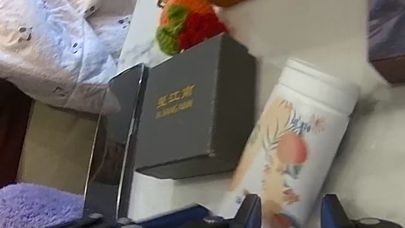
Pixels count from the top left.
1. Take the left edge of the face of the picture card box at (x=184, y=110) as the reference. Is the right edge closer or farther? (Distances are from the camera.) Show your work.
Normal (right, down, forward): (-0.73, -0.30, -0.61)
Result: Closer
